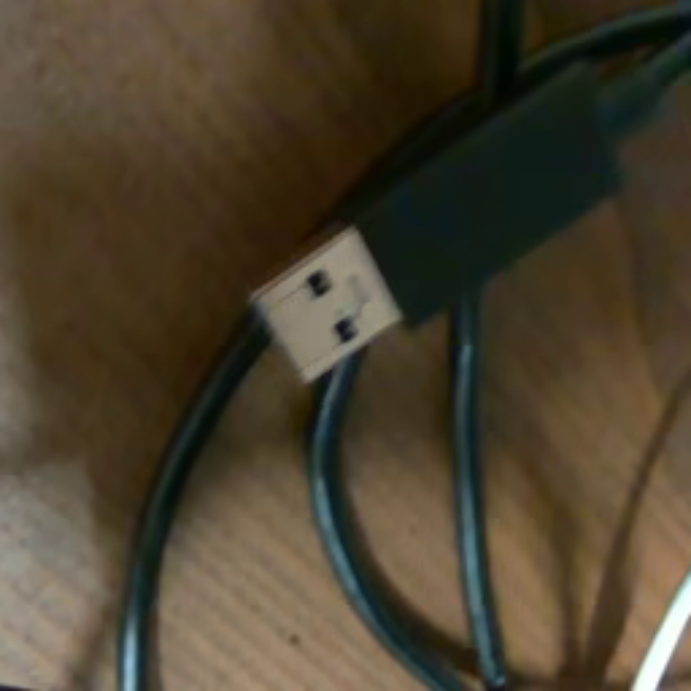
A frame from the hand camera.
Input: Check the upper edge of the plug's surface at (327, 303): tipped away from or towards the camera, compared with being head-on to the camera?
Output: towards
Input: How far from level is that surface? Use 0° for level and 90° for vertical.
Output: 24°
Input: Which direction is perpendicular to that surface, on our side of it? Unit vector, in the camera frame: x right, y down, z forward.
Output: [-0.05, 0.42, -0.91]
